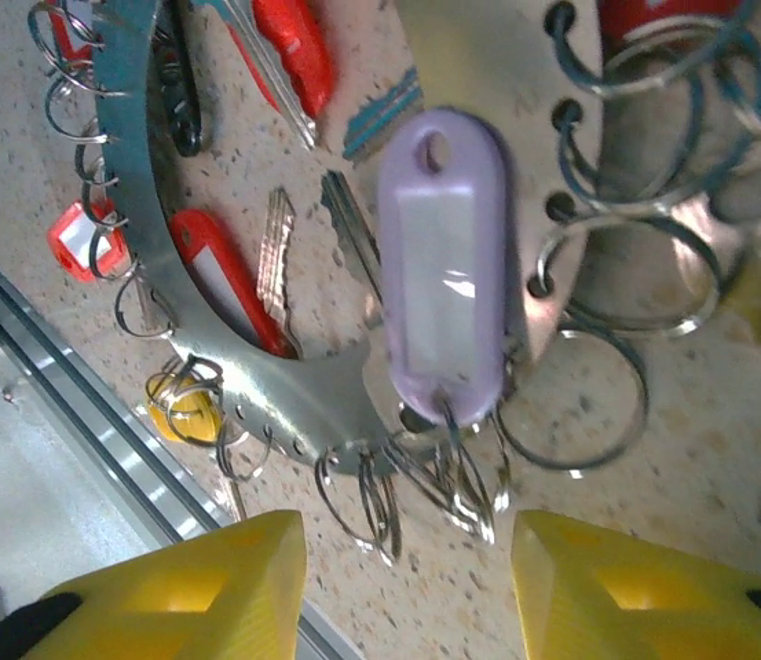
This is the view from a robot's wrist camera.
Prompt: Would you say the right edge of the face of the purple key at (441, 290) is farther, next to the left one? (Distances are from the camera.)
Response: No.

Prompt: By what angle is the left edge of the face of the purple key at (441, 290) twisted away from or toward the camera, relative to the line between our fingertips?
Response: 36° away from the camera.

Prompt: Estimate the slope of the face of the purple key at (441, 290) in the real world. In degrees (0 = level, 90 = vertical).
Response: 2°.

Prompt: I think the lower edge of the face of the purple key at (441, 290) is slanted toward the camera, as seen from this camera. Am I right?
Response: No.

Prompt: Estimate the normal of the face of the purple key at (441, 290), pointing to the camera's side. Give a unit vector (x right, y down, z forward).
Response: [-0.62, 0.26, -0.74]

